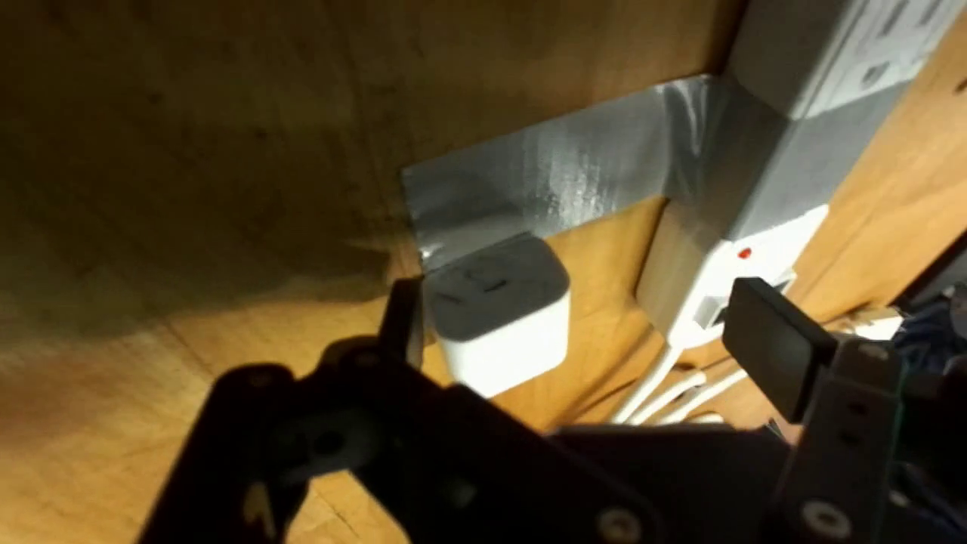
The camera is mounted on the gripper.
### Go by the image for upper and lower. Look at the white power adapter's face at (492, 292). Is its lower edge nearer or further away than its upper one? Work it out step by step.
Normal (right, down, forward): (-0.11, -0.60, -0.79)
Result: nearer

